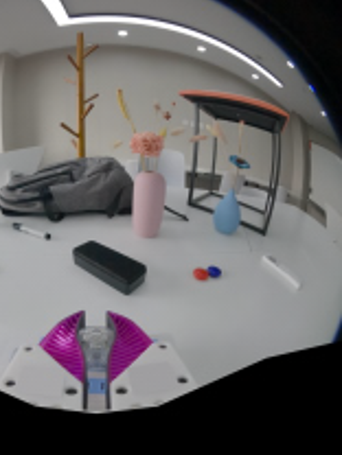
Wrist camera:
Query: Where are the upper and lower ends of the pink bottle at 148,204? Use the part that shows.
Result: 150,172 and 144,236
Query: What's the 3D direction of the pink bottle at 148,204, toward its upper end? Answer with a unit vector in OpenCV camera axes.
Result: [0.17, -0.91, -0.38]
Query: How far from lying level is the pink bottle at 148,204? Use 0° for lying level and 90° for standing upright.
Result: 89 degrees.
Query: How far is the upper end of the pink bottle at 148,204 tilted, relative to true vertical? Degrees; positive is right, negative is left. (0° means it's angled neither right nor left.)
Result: 1
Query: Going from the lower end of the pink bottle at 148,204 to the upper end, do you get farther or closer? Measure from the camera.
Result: Closer.
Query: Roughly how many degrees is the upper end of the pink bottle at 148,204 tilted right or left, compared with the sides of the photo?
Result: 6 degrees right.
